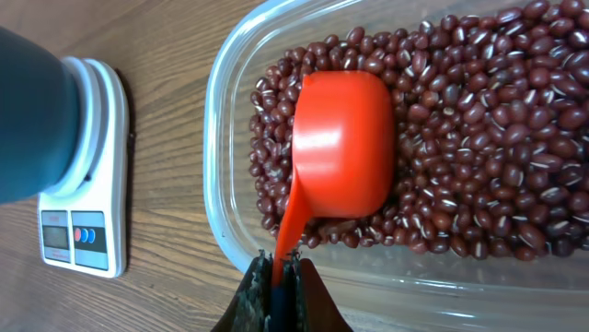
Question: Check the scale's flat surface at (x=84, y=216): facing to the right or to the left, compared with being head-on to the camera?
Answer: to the left

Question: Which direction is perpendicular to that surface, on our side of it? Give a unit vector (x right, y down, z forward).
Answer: (-0.50, 0.02, -0.86)

